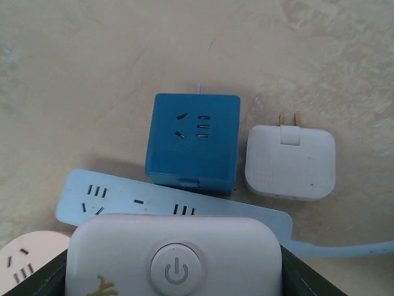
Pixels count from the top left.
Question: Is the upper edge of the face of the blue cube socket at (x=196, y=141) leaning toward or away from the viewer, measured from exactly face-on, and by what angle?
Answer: away by 19 deg

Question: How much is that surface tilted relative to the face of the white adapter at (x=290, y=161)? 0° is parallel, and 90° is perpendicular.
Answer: 2 deg

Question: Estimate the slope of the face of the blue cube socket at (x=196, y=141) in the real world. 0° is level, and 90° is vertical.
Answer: 2 deg

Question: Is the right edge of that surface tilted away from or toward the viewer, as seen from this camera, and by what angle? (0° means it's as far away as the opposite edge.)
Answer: toward by 5 deg

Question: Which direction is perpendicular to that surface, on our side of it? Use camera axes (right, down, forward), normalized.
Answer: (-0.07, -0.30, -0.95)

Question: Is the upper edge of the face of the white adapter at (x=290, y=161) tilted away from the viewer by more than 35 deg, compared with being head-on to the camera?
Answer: no

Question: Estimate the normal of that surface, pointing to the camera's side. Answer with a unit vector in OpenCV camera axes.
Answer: (-0.07, -0.33, -0.94)

